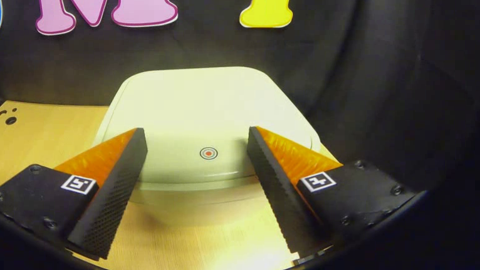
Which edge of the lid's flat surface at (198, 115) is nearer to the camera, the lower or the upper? Lower
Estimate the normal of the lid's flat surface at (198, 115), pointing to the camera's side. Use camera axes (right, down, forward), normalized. x=0.10, y=-0.66, z=-0.74
